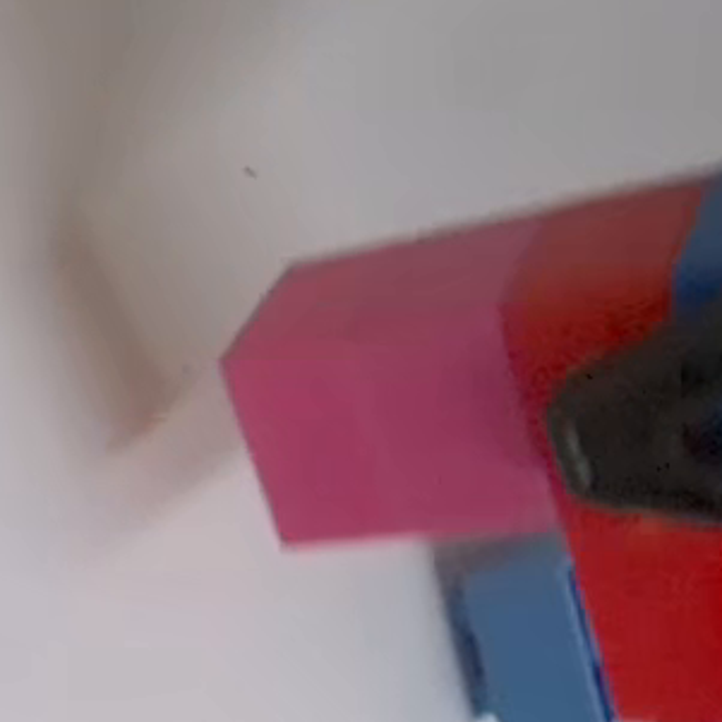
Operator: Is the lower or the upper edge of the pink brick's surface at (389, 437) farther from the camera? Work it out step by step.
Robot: Normal (right, down, forward): x=-0.31, y=0.41, z=-0.86
Result: the lower edge
